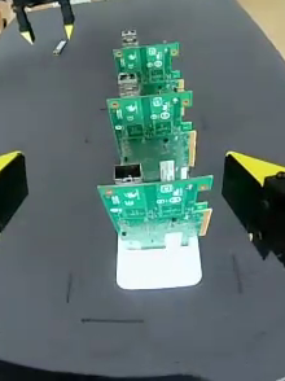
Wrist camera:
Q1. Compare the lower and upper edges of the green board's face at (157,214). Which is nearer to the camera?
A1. The upper edge

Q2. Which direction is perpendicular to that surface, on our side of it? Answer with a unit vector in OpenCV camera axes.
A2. (0.02, 0.86, -0.51)

